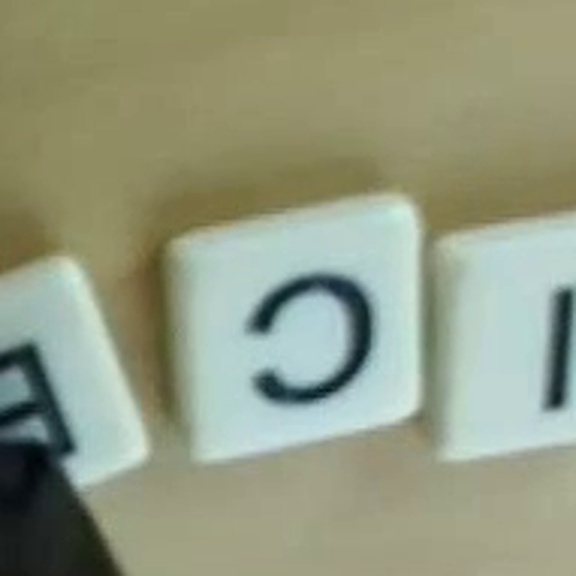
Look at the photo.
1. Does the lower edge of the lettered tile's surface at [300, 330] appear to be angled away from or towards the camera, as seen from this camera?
away
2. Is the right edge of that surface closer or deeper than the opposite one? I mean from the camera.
deeper
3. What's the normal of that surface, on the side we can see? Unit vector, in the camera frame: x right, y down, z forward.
x=0.36, y=0.45, z=-0.82
